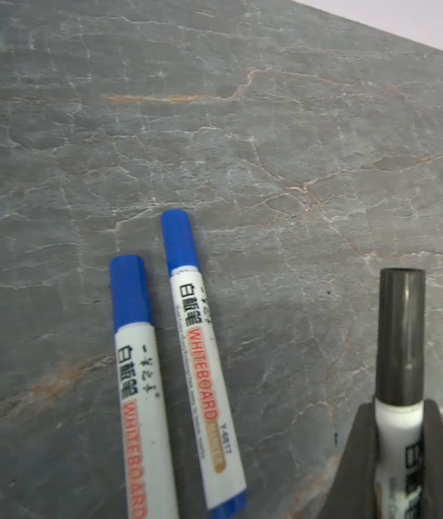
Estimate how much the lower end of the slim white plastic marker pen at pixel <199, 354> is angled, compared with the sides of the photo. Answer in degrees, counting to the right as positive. 11
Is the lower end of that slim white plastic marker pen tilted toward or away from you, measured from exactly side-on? toward me
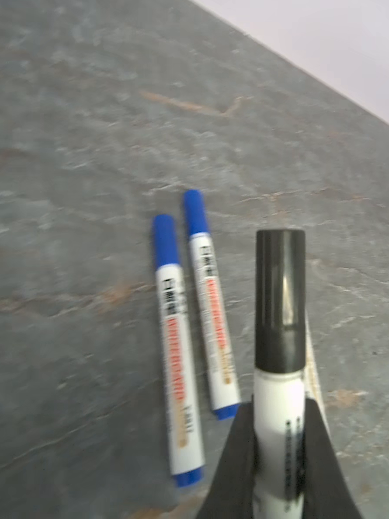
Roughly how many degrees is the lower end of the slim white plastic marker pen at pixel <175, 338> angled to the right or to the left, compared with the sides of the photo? 5 degrees to the right
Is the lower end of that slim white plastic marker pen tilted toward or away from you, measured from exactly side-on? toward me
